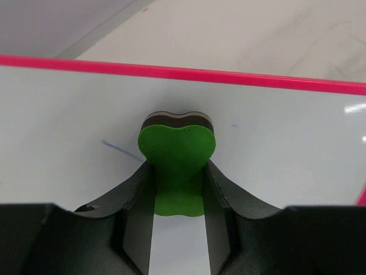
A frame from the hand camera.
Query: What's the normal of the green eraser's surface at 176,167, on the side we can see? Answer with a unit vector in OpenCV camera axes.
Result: x=-0.02, y=0.46, z=-0.89
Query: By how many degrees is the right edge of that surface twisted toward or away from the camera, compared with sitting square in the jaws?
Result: 1° toward
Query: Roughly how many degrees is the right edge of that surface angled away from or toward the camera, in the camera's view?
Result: 3° toward
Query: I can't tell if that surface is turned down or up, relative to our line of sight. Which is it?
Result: Down
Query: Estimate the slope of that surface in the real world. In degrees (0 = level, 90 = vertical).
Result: 33°
